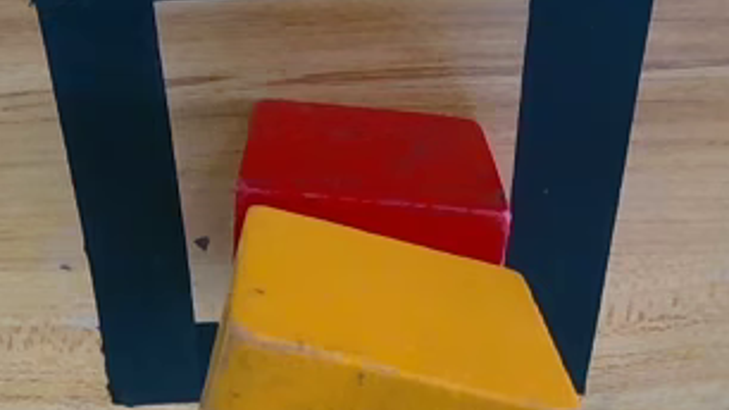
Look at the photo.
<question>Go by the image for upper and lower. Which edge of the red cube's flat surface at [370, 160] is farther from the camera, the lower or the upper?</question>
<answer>the upper edge</answer>
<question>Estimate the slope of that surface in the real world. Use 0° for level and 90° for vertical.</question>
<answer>89 degrees</answer>
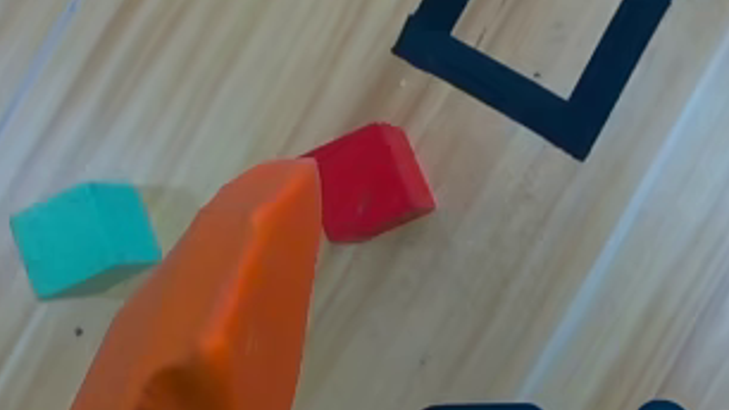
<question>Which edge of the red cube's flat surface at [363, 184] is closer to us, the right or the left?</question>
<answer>the right edge</answer>
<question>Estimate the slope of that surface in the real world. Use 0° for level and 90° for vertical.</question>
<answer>1 degree</answer>
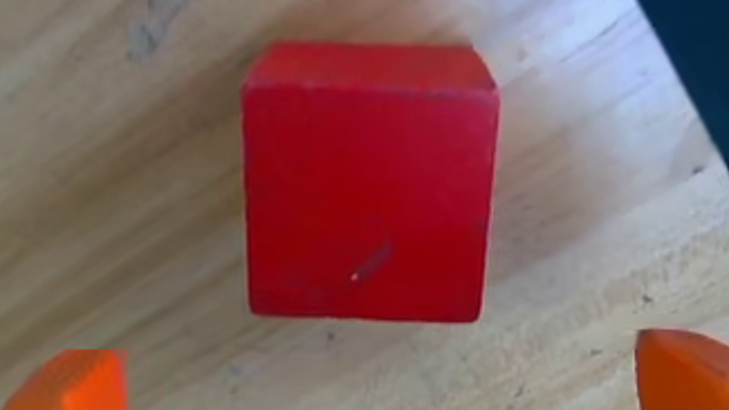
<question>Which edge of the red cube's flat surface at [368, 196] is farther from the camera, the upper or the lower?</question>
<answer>the lower edge</answer>
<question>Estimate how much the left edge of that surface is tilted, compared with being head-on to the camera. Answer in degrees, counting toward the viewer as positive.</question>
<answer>-1</answer>
